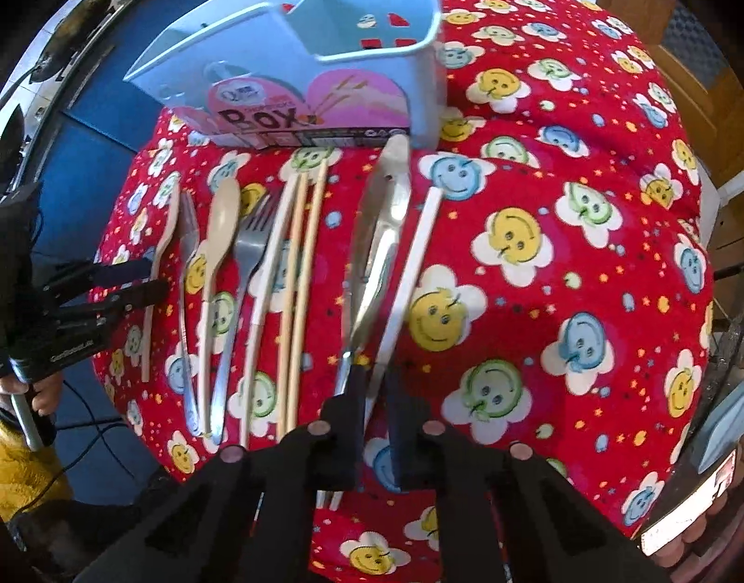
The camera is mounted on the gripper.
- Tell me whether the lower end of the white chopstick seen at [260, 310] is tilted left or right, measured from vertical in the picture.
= Left.
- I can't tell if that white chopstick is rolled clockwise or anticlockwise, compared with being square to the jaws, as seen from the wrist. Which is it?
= Clockwise.
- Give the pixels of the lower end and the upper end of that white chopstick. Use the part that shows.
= [243, 448] and [294, 175]
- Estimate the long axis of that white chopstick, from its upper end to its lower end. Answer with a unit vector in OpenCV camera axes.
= x=-0.21, y=0.98, z=-0.05
